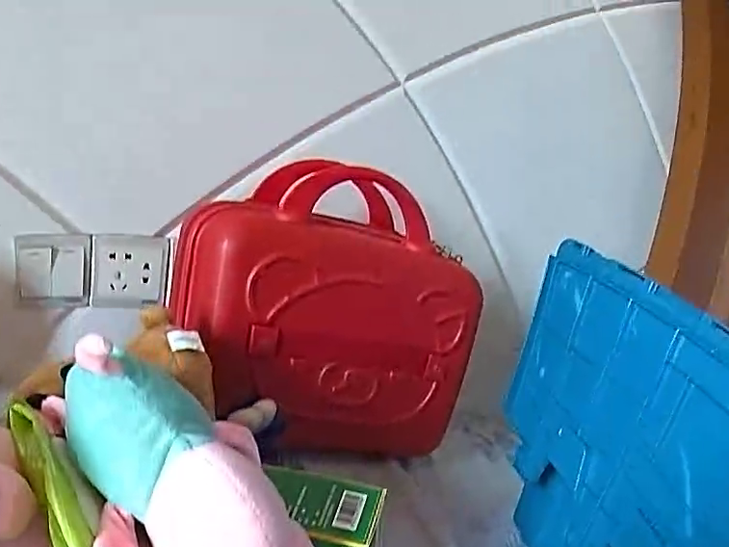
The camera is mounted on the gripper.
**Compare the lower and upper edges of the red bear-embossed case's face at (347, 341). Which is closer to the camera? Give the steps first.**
Normal (right, down, forward): x=0.45, y=0.21, z=-0.87
Result: The upper edge

